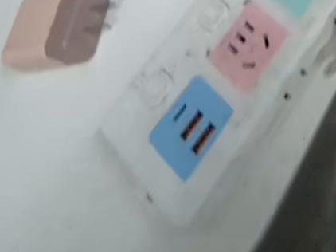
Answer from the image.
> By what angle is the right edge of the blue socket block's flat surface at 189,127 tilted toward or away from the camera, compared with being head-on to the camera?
32 degrees toward the camera
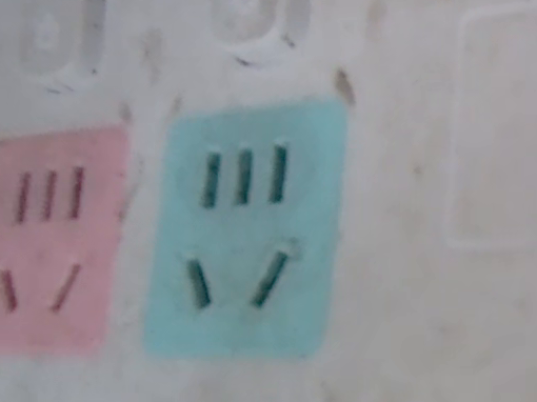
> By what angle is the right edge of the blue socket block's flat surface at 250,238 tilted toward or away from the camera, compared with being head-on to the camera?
52 degrees toward the camera
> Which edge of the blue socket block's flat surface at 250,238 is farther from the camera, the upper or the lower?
the upper edge
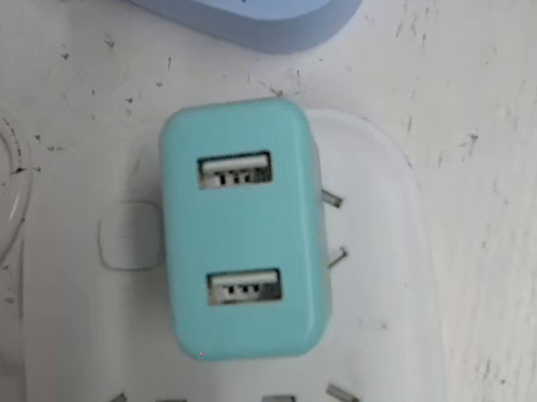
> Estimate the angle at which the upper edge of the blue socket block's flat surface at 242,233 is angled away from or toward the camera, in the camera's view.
0 degrees
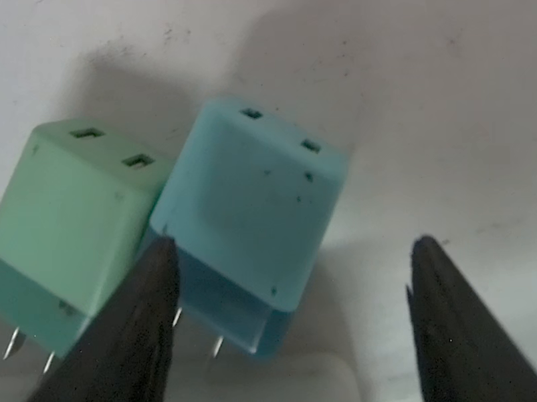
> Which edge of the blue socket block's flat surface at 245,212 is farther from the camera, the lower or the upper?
the lower edge
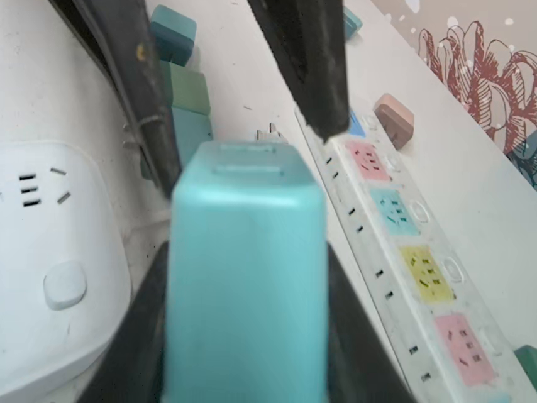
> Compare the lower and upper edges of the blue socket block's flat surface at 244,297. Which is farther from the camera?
the lower edge
